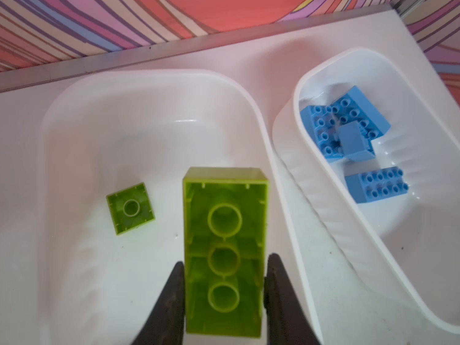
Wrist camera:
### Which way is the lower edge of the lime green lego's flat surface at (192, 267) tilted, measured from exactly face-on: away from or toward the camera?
away

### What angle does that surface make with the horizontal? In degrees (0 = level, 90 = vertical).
25 degrees

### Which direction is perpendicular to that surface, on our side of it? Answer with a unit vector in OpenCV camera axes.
[0.05, 0.12, -0.99]

